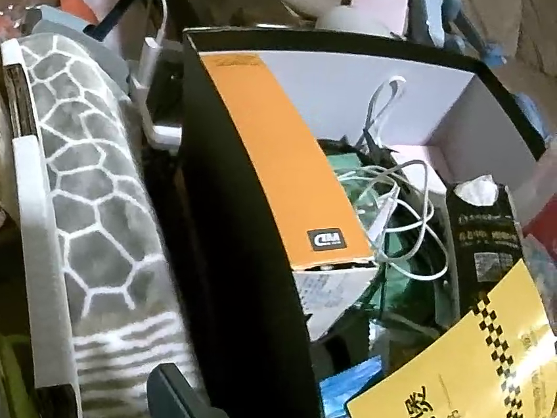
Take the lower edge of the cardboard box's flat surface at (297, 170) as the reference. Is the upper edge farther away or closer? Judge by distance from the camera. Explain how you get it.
Normal (right, down, forward): x=0.25, y=-0.65, z=-0.72
Result: farther away

